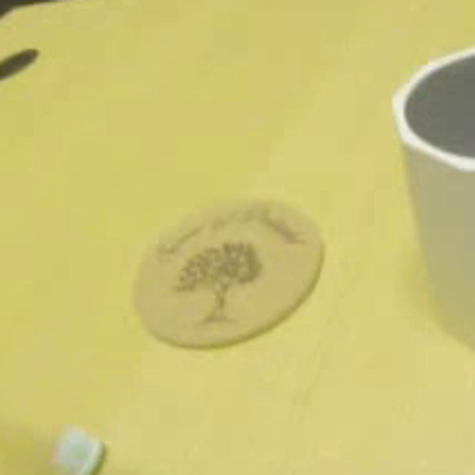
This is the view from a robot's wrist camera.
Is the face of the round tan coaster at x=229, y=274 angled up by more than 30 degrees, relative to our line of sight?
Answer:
Yes.
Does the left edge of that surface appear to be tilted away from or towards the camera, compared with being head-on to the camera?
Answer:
Away.
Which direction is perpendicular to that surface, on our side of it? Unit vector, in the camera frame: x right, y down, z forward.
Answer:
x=-0.30, y=-0.72, z=-0.63
